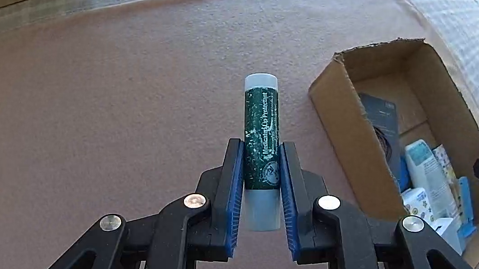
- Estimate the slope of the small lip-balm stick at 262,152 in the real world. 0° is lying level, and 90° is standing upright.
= 7 deg
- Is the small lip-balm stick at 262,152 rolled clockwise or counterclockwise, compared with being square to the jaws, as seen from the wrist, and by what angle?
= Counterclockwise by 1 deg
